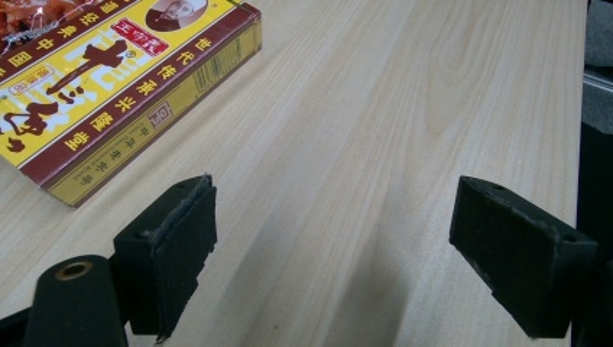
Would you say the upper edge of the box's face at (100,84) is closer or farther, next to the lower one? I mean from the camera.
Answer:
farther
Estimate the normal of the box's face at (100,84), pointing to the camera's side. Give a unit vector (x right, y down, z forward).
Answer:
(0.11, -0.43, -0.90)
